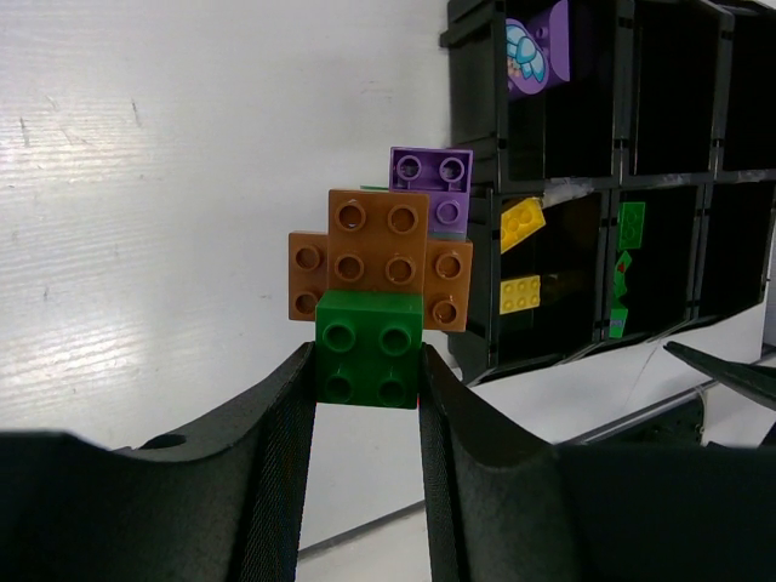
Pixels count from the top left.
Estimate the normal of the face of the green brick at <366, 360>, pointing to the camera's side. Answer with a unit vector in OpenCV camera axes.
x=-0.08, y=0.19, z=-0.98
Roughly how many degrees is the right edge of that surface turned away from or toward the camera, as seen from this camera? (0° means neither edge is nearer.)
Toward the camera by 7 degrees.
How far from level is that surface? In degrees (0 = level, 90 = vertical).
28 degrees.
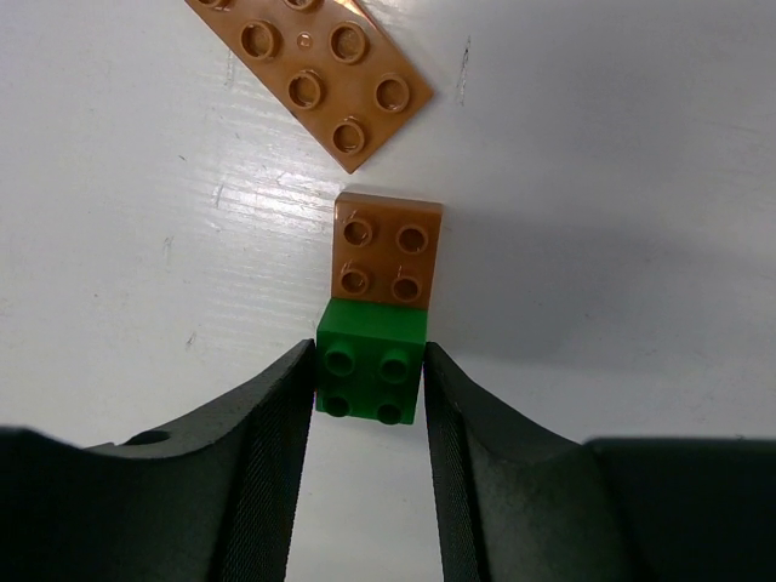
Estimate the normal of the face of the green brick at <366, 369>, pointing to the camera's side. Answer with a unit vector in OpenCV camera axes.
x=-0.12, y=0.37, z=-0.92
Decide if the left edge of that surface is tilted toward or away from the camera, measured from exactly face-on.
Away from the camera.
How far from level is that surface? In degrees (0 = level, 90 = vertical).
5 degrees.
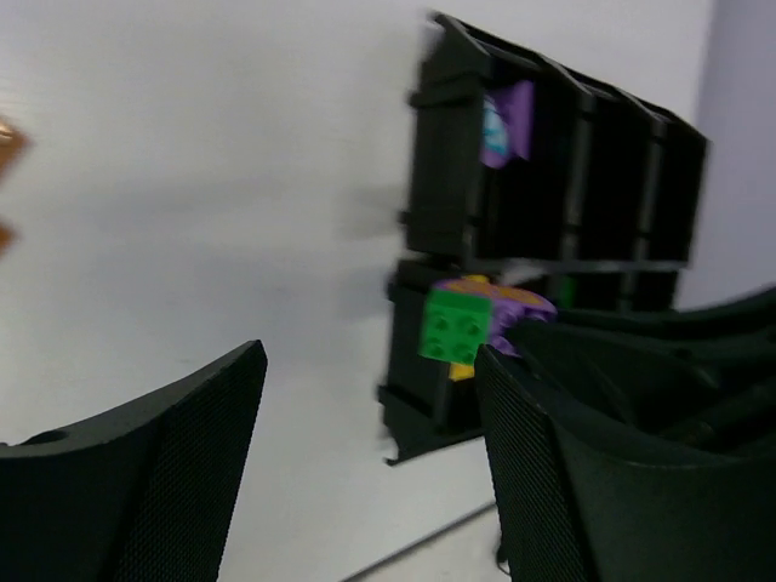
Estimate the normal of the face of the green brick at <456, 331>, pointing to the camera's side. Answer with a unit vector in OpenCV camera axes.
x=-0.24, y=0.26, z=-0.93
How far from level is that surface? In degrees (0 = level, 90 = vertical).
50 degrees.
